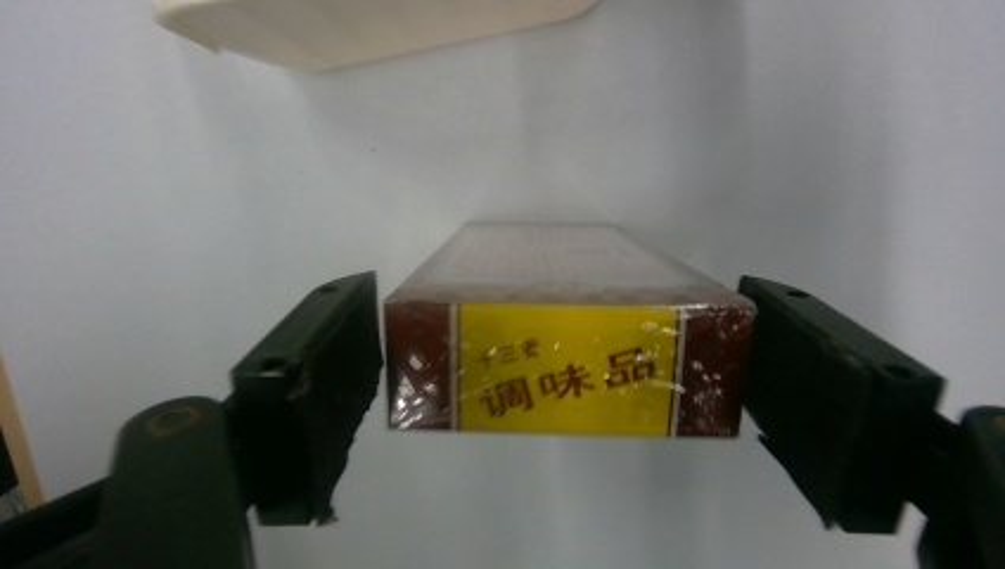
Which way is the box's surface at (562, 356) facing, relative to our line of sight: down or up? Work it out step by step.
Normal (right, down, forward): x=-0.02, y=0.20, z=-0.98
Result: Down.
